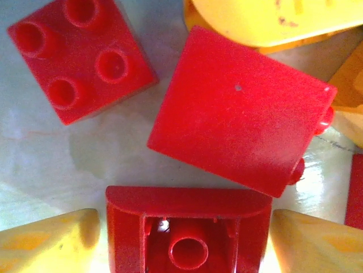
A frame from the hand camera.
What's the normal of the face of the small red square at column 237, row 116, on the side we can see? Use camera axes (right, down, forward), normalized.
x=-0.02, y=0.20, z=-0.98
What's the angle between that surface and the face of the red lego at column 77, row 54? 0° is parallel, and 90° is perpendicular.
2 deg
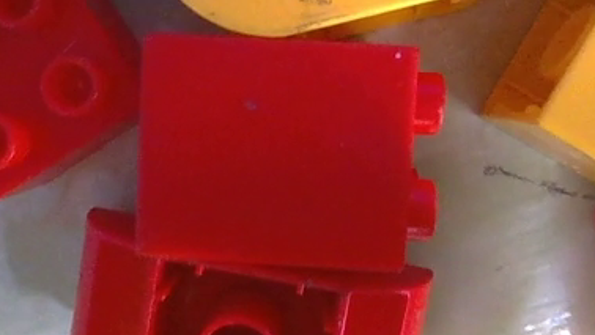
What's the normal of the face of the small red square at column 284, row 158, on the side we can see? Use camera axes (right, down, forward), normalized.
x=-0.04, y=0.11, z=-0.99
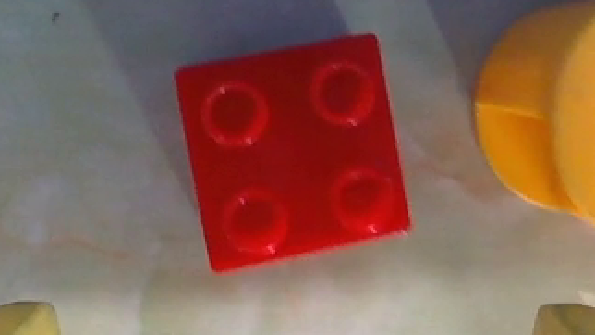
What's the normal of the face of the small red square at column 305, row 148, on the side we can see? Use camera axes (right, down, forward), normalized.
x=0.15, y=0.11, z=-0.98
